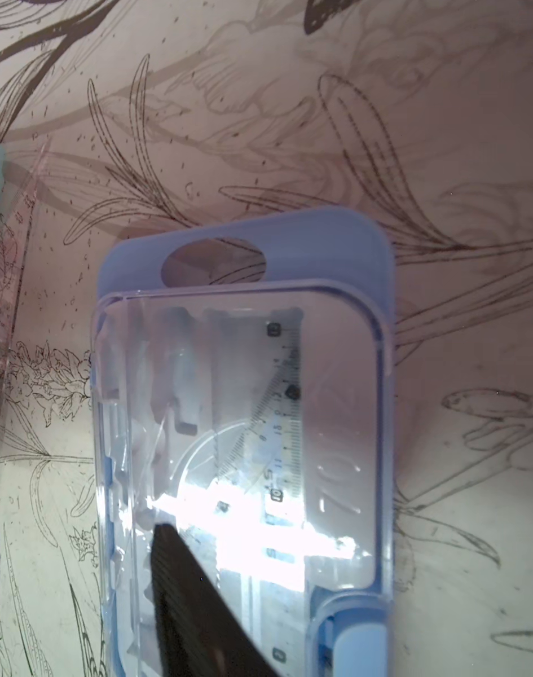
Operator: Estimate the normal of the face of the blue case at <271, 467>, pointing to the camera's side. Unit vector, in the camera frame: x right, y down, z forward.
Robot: (-0.29, 0.08, -0.95)
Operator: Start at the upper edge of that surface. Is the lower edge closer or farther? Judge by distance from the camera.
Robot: Farther.
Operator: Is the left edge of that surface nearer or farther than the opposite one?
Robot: Farther.
